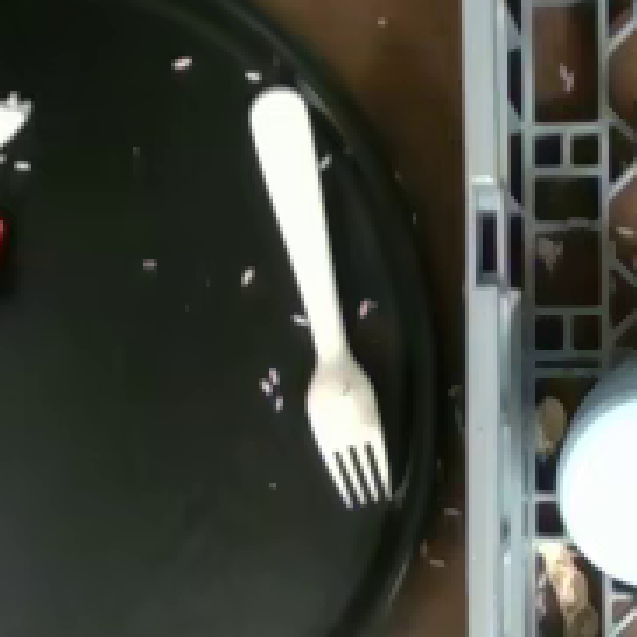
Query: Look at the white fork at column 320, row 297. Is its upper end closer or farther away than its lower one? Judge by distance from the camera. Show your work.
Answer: Ends: upper column 273, row 88; lower column 366, row 502
Axis, lower to upper (right, down, forward): (-0.21, -0.97, 0.13)
Result: Farther away
